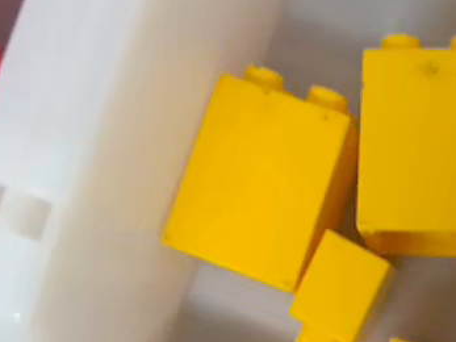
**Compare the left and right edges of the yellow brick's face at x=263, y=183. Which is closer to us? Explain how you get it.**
Normal (right, down, forward): x=-0.26, y=-0.19, z=-0.95
Result: right

